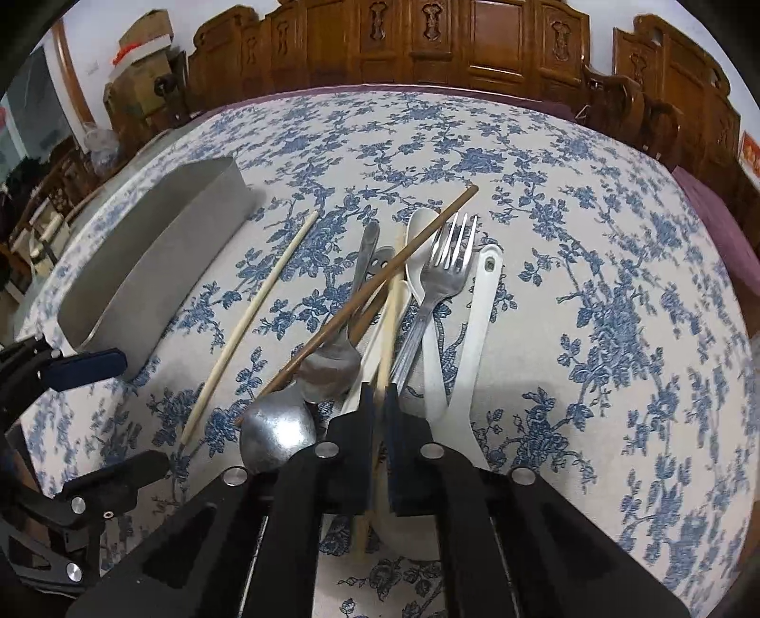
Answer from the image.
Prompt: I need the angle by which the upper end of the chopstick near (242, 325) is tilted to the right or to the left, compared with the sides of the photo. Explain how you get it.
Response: Ends: upper (318, 211); lower (182, 446)
Result: 30° right

